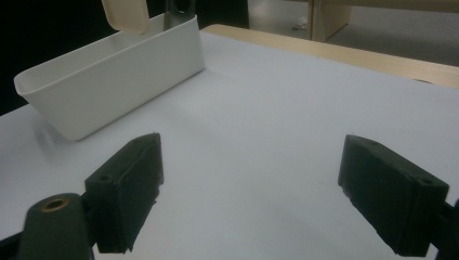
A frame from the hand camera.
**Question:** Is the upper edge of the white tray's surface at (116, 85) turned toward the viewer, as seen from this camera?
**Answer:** yes

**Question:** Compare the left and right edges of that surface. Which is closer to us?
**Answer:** left

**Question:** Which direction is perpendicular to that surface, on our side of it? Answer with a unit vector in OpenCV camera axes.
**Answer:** (0.65, 0.45, -0.61)

